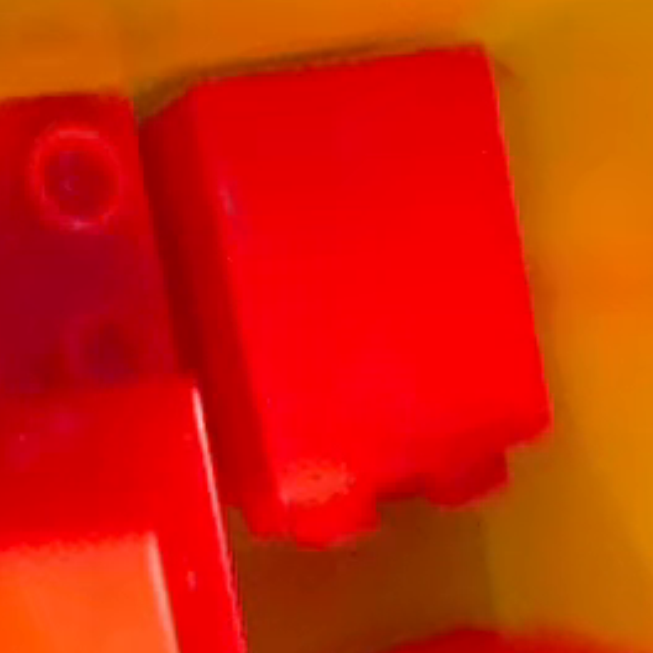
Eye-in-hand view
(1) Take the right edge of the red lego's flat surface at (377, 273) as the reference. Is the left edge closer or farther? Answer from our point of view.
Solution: closer
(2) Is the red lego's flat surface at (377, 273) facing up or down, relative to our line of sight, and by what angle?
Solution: 2 degrees up
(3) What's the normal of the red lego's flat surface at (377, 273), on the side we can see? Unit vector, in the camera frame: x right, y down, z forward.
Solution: x=0.33, y=-0.01, z=-0.94
